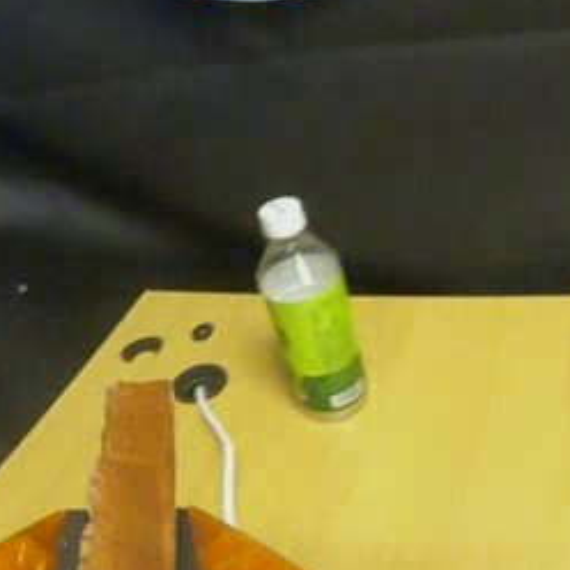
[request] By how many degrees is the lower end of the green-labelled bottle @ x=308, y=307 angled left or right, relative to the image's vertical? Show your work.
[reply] Ends: lower x=337, y=416; upper x=276, y=198
Result: Right by 16°.
